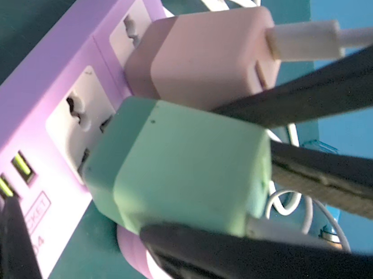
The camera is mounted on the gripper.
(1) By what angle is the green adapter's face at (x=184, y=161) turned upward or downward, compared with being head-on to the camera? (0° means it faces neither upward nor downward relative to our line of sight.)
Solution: 28 degrees up
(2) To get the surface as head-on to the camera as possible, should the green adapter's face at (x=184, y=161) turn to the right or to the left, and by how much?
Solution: turn it 2 degrees right
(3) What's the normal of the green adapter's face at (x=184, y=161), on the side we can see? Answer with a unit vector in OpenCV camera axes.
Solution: [-0.02, -0.51, -0.86]
